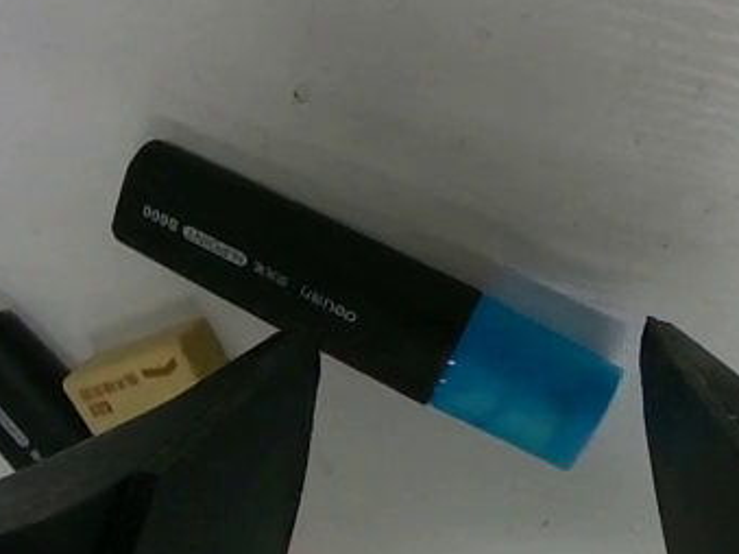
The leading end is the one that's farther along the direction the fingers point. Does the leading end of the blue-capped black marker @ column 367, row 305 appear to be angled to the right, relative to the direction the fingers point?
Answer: no
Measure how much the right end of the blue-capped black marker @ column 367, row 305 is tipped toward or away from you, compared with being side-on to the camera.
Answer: toward me by 7 deg
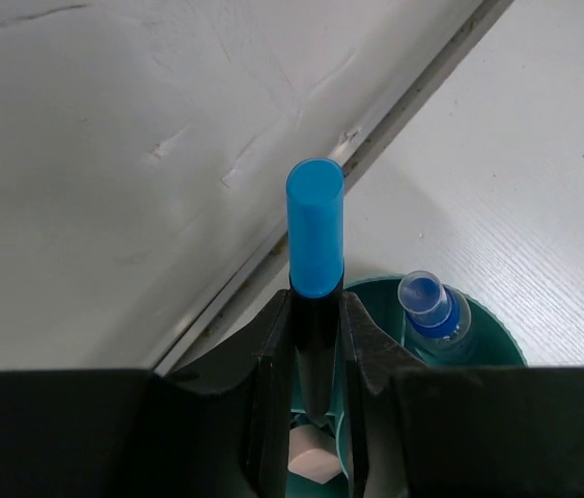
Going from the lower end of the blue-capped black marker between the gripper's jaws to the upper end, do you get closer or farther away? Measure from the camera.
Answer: closer
